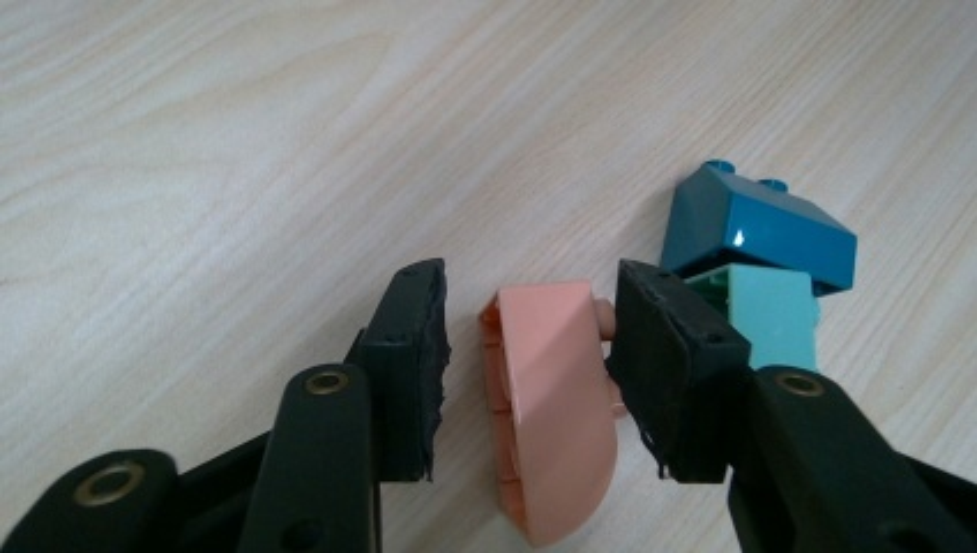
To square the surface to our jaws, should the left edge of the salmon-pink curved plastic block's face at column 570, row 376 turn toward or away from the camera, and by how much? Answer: turn it away from the camera by 8 degrees
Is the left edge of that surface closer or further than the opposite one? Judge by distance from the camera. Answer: closer
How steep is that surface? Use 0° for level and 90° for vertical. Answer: 1 degree
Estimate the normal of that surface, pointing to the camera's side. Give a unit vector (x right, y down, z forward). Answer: (0.14, -0.23, -0.96)
